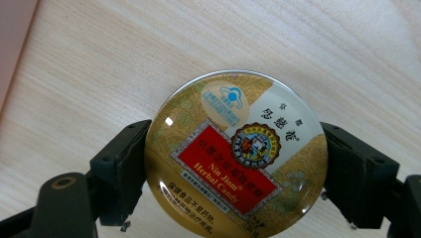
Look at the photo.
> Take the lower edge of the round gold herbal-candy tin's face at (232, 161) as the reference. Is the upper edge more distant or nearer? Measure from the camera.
nearer
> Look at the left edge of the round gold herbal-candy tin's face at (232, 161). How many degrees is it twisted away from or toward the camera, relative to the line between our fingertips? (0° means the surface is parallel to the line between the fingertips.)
away from the camera by 3°
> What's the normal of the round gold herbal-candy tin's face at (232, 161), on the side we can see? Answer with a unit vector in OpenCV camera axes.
x=-0.05, y=0.21, z=-0.98
